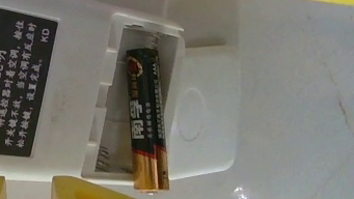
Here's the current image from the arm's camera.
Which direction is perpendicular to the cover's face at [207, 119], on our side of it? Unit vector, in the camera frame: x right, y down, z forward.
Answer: [0.60, 0.20, -0.77]
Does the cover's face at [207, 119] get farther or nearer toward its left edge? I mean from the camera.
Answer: Nearer
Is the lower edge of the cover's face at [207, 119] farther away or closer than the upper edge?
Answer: Farther away
